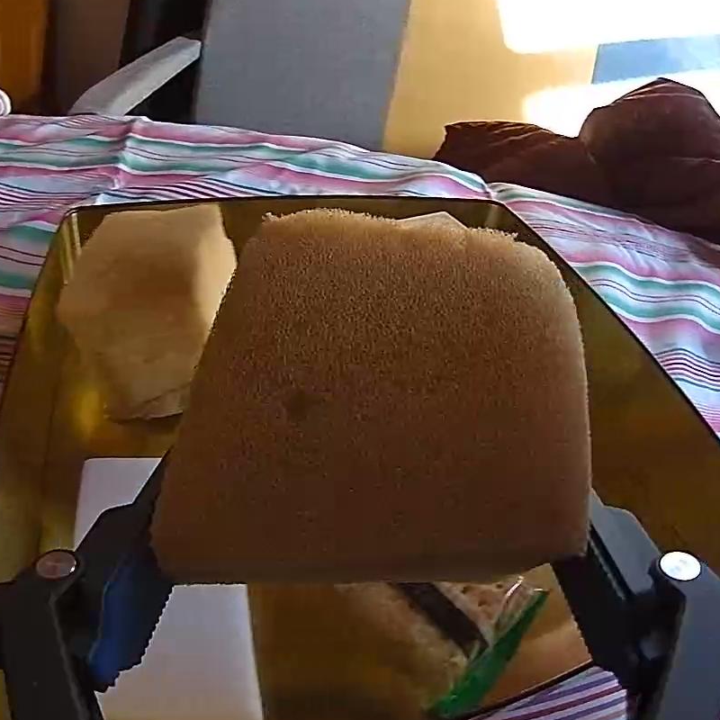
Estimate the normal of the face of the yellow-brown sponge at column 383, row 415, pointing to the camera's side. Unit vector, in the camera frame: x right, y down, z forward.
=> x=-0.01, y=-0.37, z=-0.93
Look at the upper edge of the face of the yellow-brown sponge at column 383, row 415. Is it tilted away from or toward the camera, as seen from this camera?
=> away
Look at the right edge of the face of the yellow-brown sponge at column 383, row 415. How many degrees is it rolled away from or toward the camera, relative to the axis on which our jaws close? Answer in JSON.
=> {"direction": "toward", "degrees": 1}
